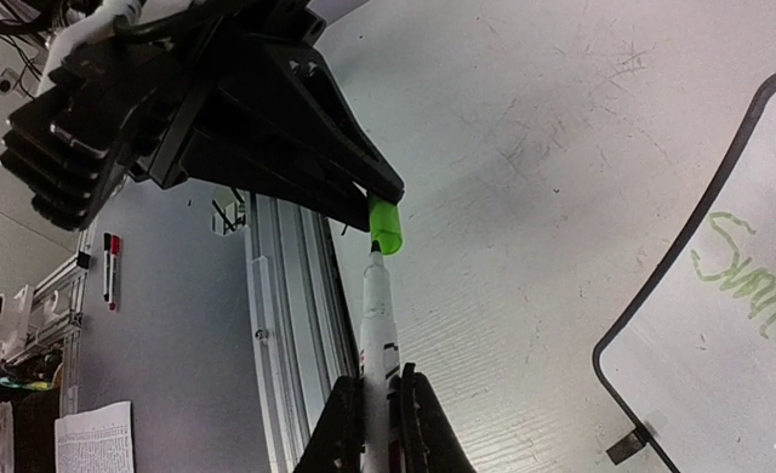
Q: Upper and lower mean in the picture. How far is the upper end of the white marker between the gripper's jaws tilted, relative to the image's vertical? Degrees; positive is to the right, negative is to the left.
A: -1
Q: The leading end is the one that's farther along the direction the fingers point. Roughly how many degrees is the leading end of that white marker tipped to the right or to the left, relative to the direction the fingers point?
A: 0°
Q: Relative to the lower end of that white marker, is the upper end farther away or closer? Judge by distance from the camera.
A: Farther away
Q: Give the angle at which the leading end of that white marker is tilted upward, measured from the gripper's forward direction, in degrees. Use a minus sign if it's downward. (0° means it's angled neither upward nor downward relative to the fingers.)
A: 1
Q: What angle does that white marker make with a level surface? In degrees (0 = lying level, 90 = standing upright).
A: 27°
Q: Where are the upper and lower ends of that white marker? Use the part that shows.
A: (377, 243) and (380, 472)
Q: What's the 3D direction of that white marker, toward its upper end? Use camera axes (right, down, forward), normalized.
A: x=-0.03, y=-0.56, z=0.83
